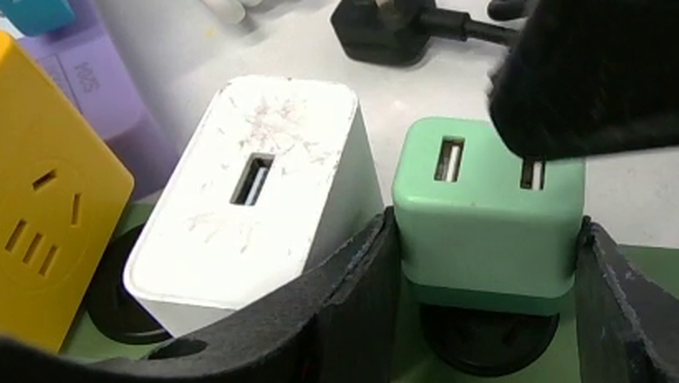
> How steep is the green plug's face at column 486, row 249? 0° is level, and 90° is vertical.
80°.
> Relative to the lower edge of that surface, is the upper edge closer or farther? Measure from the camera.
Closer.
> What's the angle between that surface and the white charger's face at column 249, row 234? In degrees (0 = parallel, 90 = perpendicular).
82°.
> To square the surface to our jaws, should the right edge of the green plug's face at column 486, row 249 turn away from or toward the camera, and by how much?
Turn it away from the camera by 2°.
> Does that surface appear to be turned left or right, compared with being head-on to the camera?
Left.
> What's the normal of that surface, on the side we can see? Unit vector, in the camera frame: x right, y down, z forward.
x=-0.24, y=0.73, z=-0.64
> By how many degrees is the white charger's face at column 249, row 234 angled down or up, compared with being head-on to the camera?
Up by 32°.
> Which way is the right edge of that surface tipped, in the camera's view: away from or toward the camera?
Toward.
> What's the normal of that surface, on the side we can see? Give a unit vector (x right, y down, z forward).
x=-0.17, y=-0.57, z=-0.81
